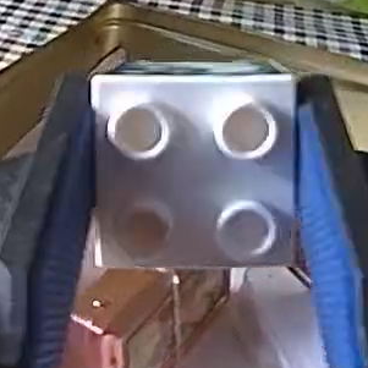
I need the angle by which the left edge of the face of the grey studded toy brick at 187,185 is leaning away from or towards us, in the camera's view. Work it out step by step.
Normal (right, down, forward): x=-0.07, y=0.29, z=-0.95
Result: Away from us by 4 degrees
